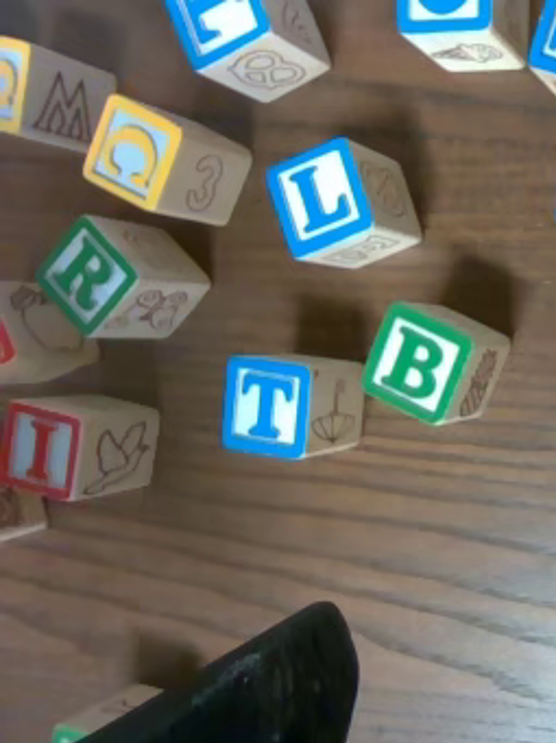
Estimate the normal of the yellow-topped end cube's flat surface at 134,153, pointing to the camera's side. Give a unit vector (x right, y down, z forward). [-0.63, 0.05, -0.77]
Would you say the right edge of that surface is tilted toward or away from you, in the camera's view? toward
